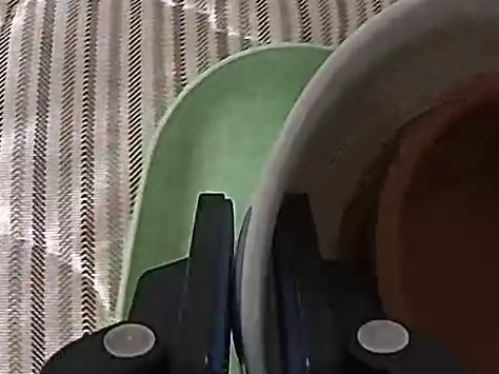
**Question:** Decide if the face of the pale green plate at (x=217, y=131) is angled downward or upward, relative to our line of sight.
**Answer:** Up

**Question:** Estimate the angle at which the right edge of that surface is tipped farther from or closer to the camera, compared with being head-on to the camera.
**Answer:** Farther by 7 degrees

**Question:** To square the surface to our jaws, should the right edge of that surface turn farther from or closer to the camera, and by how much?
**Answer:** Turn it closer to the camera by 9 degrees

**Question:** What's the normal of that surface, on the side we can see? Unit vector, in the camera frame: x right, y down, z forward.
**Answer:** x=0.16, y=-0.23, z=-0.96

